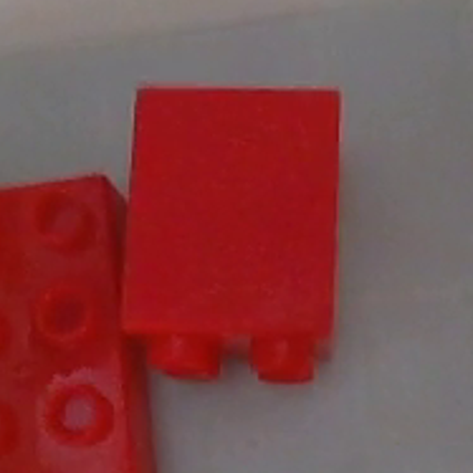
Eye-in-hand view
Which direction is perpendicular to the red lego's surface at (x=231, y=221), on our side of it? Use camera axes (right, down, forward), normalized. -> [-0.10, -0.19, -0.98]
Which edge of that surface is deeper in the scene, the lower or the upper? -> Upper
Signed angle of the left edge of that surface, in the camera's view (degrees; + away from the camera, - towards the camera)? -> 6
